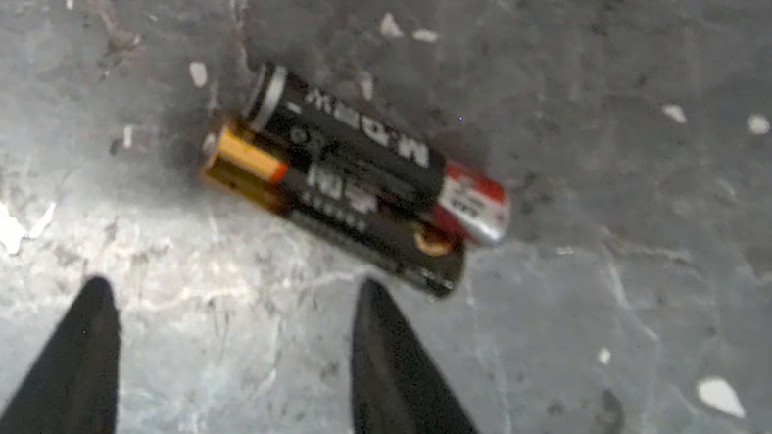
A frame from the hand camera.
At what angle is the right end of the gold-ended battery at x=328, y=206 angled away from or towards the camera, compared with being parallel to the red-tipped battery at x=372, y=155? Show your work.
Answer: Ends: right x=462, y=272; left x=206, y=147
Axis, left to right (right, down, forward): (0.87, 0.35, 0.36)
Other ends: right x=509, y=223; left x=250, y=95
Other axis, left to right: (0.88, 0.36, 0.31)
Result: Away by 3°.
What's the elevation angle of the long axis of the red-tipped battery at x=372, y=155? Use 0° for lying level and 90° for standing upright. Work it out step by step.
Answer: Ends: left x=250, y=95; right x=509, y=223
Axis, right to left (right, down, forward): (-0.88, -0.36, -0.31)
Up: (0.16, 0.52, -0.84)
Result: 4°.
